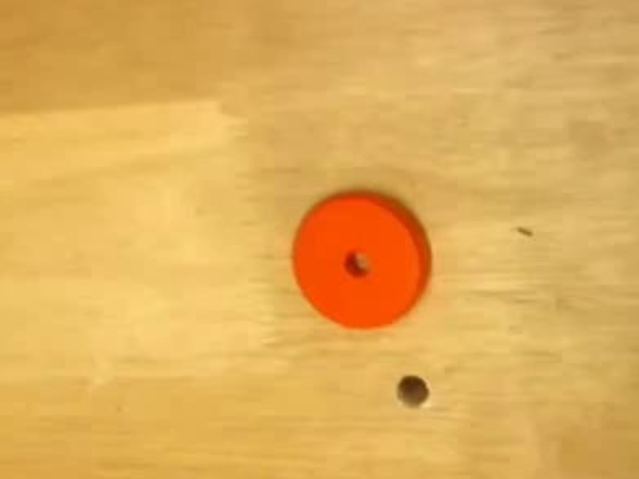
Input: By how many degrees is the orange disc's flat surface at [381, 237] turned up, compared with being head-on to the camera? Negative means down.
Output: -10
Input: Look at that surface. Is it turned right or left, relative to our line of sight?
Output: left
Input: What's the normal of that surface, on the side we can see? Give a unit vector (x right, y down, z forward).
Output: (-0.29, 0.17, -0.94)
